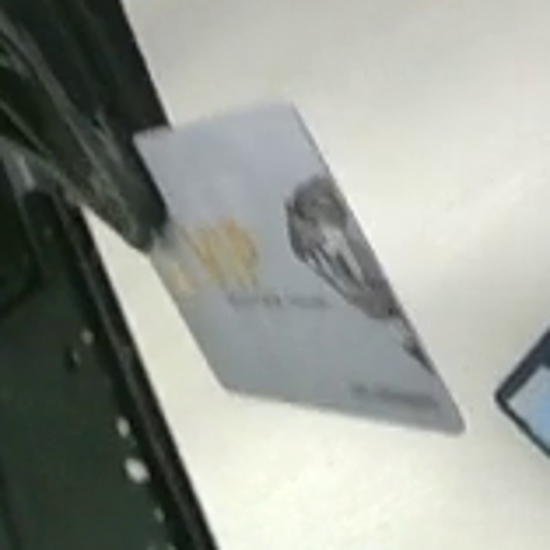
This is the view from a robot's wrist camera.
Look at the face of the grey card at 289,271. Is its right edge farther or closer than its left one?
Closer
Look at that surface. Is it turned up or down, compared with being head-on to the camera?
Down
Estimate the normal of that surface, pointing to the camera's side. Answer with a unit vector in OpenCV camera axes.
(-0.79, 0.46, -0.41)
